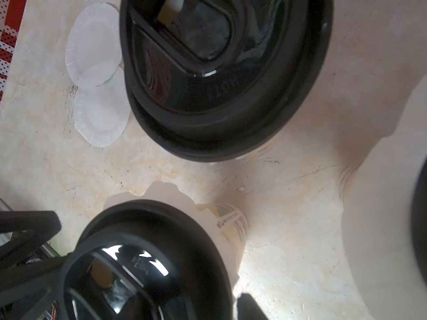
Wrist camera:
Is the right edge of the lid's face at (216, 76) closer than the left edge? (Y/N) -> Y
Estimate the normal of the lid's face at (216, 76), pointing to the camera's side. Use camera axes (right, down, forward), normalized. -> x=-0.25, y=-0.04, z=-0.97
